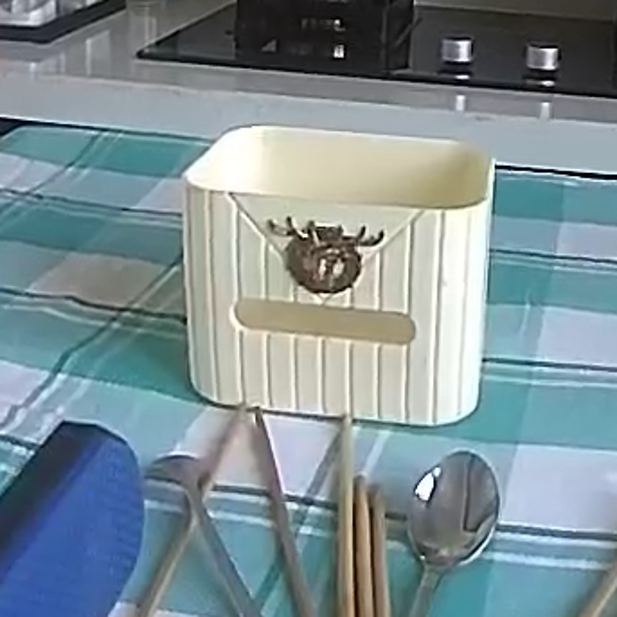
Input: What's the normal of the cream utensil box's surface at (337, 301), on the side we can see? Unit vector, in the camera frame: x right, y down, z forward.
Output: x=-0.20, y=0.42, z=-0.88
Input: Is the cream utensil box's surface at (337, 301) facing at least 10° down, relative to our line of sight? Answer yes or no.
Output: yes
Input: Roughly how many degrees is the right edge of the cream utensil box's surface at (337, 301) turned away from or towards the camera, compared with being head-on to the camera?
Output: towards by 11°
